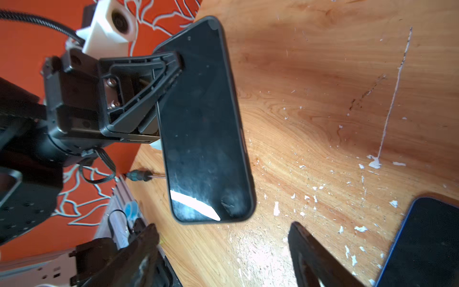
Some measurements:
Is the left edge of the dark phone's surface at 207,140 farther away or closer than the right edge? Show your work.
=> Normal (right, down, forward): (-0.41, -0.03, -0.91)
Result: Farther away
